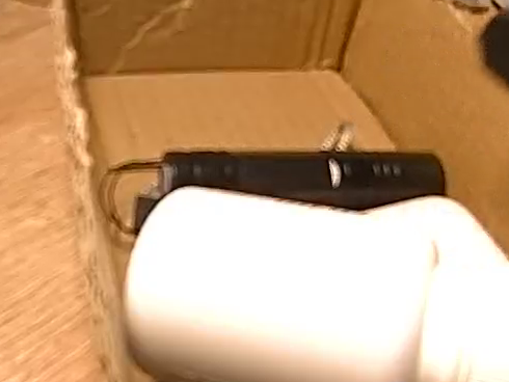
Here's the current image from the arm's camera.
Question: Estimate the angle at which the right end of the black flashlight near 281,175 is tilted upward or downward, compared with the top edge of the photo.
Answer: down by 3 degrees

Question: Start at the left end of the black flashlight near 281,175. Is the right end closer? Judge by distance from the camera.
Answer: no

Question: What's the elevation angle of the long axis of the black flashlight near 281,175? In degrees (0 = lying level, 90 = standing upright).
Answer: 0 degrees

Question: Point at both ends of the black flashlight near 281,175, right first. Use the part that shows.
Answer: 446,185 and 115,170

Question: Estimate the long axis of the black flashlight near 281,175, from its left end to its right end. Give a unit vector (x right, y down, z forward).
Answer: [0.96, 0.03, 0.29]

